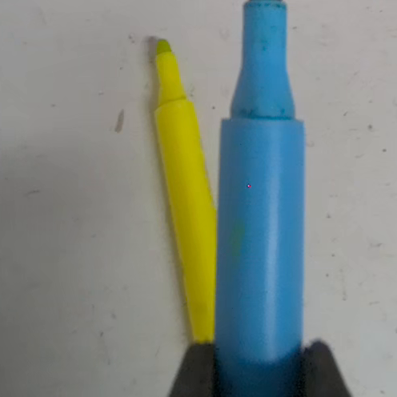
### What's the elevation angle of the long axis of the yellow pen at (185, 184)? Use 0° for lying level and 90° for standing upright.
1°

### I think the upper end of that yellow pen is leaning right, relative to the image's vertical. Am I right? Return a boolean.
False

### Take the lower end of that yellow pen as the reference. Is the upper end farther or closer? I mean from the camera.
Farther

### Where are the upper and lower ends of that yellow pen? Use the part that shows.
(163, 40) and (209, 342)

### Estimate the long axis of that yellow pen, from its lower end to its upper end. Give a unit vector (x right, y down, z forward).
(-0.18, -0.97, 0.16)

